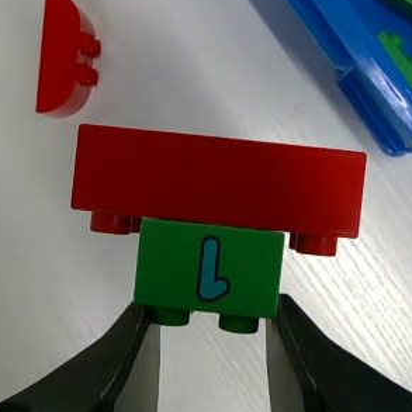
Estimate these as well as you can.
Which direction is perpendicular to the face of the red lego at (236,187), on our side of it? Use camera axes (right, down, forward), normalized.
[-0.03, -0.04, -1.00]
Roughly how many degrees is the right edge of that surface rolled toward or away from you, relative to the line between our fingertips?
0 degrees
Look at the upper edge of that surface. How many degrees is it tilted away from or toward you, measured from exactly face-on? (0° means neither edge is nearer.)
Away by 4 degrees
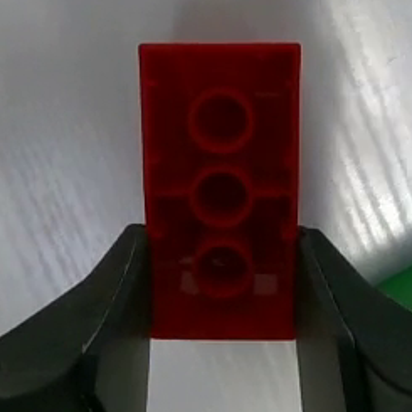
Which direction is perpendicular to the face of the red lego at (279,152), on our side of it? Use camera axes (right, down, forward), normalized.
[-0.03, 0.29, -0.96]
